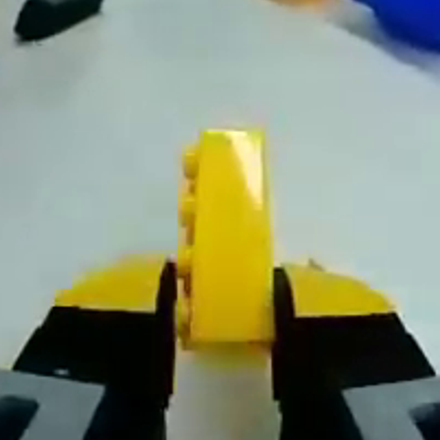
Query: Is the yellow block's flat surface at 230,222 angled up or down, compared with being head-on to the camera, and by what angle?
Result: up by 31°
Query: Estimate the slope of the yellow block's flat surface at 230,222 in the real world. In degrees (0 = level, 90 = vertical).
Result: 15°
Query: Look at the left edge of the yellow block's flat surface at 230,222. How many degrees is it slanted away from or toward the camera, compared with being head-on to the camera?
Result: 0°
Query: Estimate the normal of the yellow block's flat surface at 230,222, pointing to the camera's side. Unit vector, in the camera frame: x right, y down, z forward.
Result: x=-0.02, y=-0.52, z=-0.86
